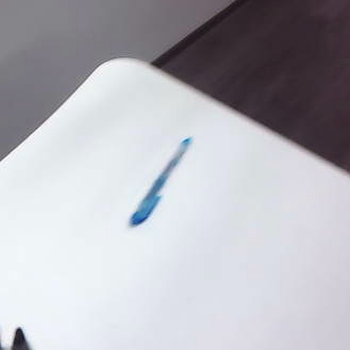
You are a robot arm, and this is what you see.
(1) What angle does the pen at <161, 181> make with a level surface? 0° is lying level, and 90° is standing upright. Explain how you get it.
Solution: Ends: upper <188, 136>; lower <134, 226>
Axis, lower to upper (right, down, forward): (0.35, -0.62, 0.71)
Up: (0.28, -0.65, -0.71)
Result: 0°
